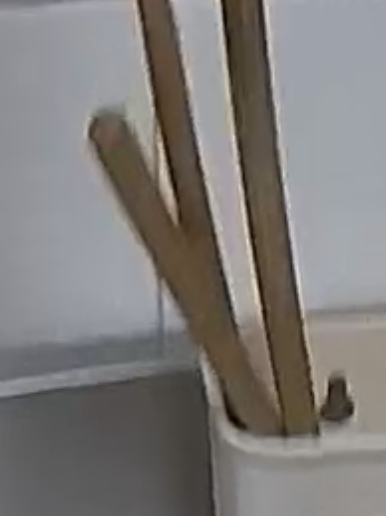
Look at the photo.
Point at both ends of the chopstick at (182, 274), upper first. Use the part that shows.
(98, 112) and (271, 435)

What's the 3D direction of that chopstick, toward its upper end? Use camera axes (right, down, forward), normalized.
x=-0.39, y=-0.72, z=-0.58

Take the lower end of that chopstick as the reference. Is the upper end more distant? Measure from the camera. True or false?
false

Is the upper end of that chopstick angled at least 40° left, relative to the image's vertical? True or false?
false

